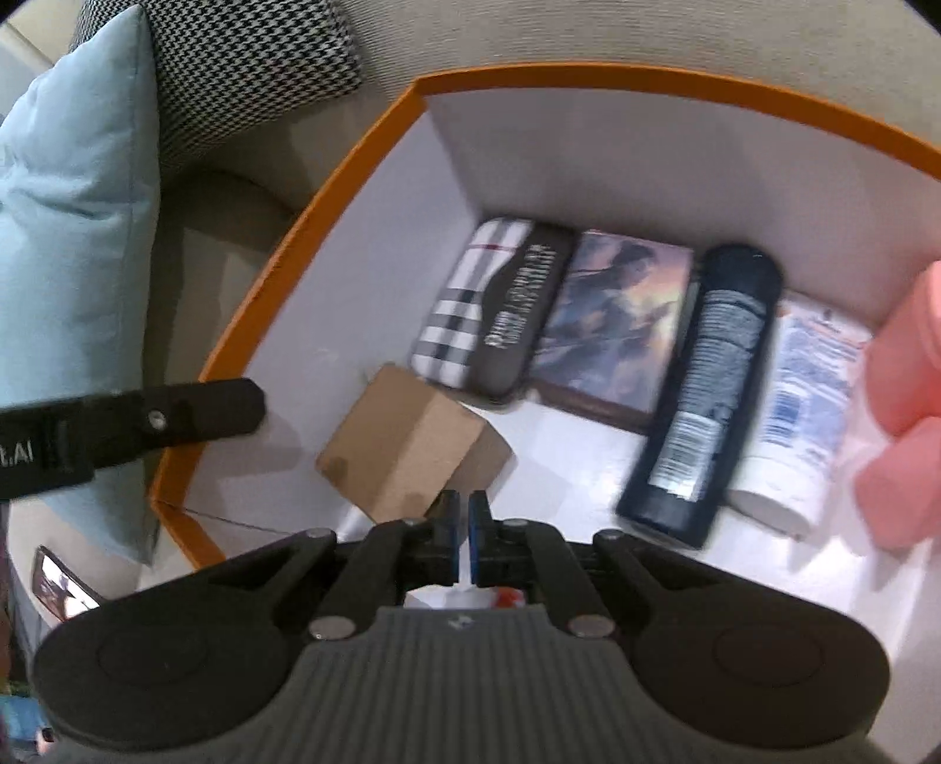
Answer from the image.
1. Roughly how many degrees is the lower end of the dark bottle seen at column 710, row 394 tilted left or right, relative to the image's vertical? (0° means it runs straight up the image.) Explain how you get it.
Ends: lower column 660, row 541; upper column 742, row 243
Result: left by 15°
